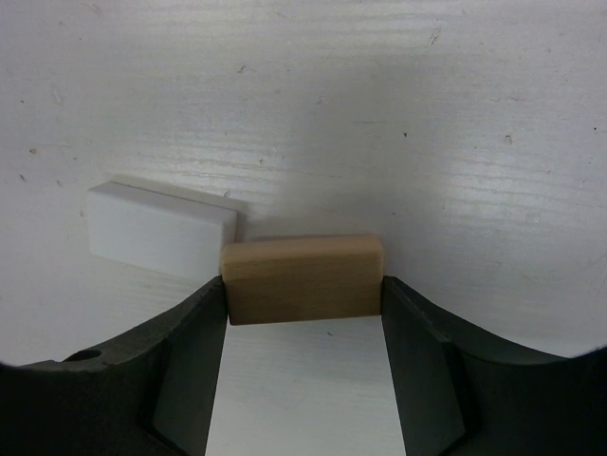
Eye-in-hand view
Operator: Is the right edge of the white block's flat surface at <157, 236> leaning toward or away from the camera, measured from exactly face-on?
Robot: Toward.
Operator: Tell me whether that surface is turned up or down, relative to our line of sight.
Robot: Down.
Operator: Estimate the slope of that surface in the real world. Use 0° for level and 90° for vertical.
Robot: 2 degrees.
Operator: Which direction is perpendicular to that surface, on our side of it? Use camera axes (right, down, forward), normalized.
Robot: [-0.18, 0.35, -0.92]
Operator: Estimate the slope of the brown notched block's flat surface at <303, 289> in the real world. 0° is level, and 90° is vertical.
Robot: 11 degrees.
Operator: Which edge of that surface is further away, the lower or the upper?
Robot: Lower.
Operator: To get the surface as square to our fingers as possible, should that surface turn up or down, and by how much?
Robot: Turn it down by 31 degrees.
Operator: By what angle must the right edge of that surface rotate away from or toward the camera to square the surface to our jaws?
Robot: 0 degrees.
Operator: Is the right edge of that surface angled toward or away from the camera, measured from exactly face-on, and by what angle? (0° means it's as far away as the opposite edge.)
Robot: Toward by 1 degree.
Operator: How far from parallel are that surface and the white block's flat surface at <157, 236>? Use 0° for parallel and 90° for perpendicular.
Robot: 9 degrees.
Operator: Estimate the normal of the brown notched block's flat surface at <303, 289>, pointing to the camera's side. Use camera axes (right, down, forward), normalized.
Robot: [-0.02, 0.31, -0.95]
